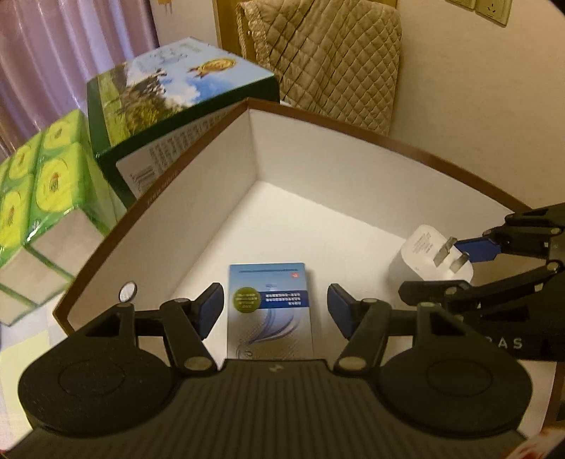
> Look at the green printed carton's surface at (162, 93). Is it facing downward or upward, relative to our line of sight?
Up
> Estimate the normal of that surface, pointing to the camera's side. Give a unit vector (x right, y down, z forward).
[0.00, -0.52, -0.85]
